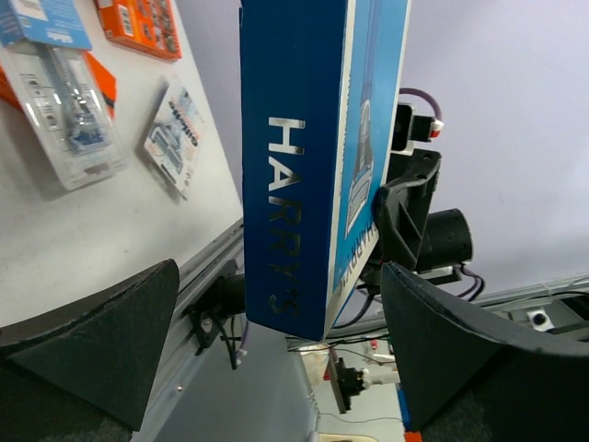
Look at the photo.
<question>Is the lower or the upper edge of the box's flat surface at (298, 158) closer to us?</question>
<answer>Upper.</answer>
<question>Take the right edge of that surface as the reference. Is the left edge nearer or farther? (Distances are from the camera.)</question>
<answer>Farther.</answer>
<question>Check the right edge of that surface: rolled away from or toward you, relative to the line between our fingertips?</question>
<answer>Toward.</answer>
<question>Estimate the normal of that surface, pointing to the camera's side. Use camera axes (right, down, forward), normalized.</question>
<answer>[-0.32, 0.35, -0.88]</answer>
